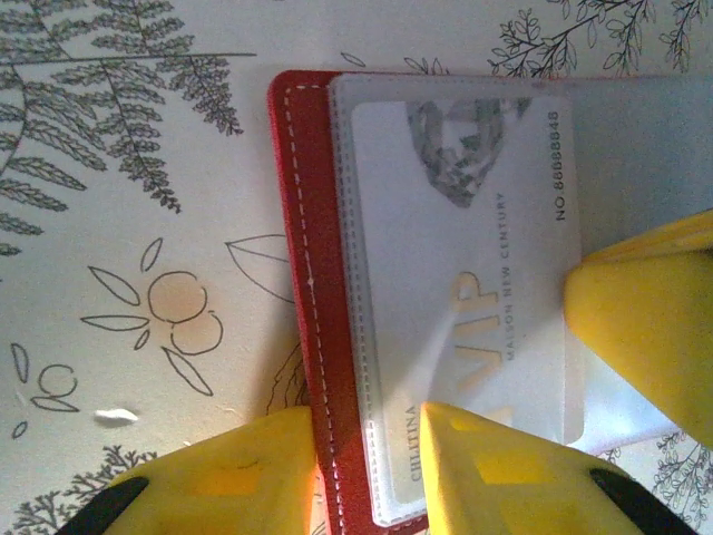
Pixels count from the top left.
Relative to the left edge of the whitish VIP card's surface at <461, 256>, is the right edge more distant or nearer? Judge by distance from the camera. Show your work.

Normal (right, down, forward): x=0.34, y=0.09, z=-0.94
Result: More distant.

